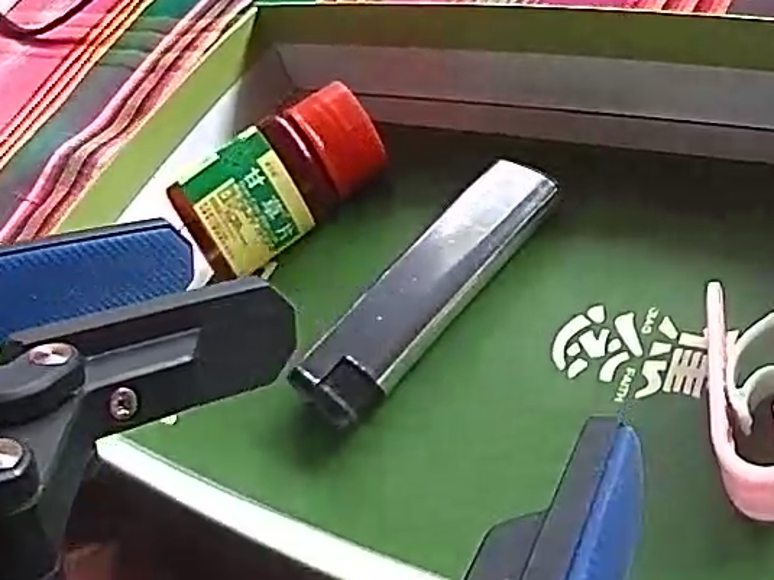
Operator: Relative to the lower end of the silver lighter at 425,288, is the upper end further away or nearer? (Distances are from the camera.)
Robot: Further away
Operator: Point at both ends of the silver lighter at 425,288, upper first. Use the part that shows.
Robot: 537,165 and 318,413
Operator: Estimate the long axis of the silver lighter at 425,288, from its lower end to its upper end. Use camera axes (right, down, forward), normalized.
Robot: (0.65, -0.70, 0.29)
